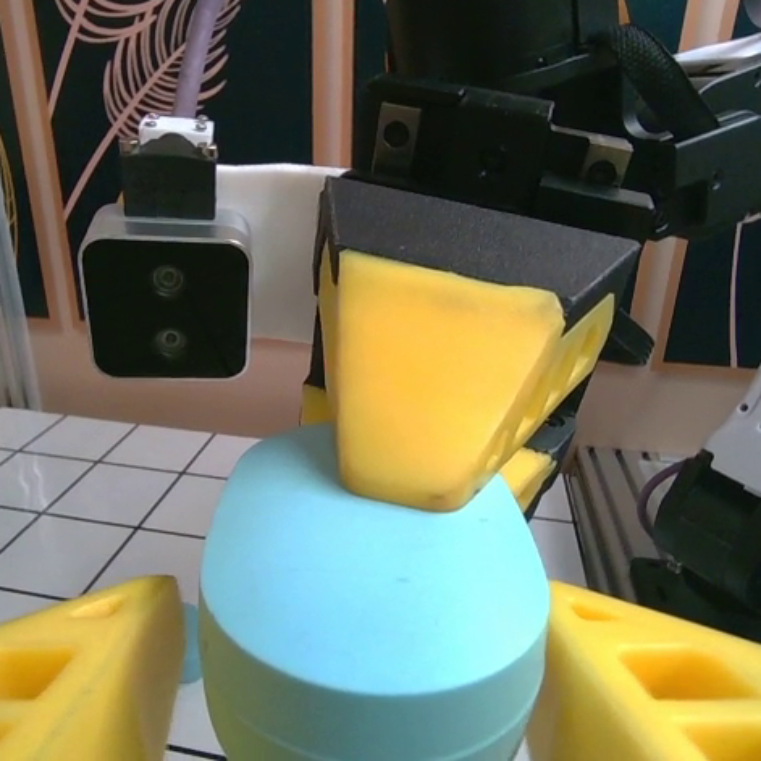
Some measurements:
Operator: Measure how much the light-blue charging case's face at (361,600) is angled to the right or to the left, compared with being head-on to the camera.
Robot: 6 degrees right
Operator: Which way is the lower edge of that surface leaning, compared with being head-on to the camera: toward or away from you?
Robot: toward
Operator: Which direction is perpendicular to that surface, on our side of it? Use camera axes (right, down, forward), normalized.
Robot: [0.08, -0.88, -0.46]
